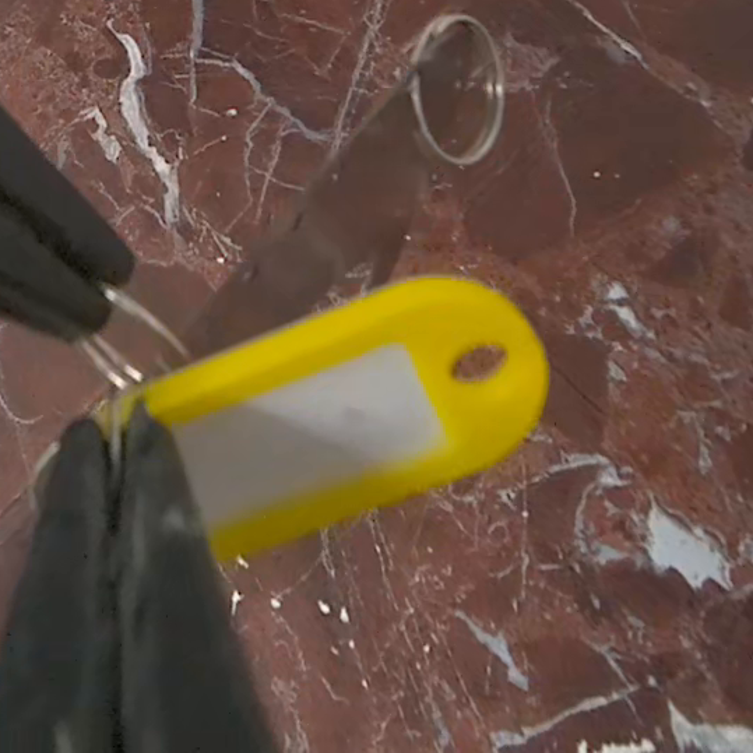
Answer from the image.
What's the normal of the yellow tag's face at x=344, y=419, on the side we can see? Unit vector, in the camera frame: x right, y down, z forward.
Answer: (0.22, 0.66, -0.71)
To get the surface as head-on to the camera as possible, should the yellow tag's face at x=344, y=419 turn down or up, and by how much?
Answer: turn it up by 45 degrees
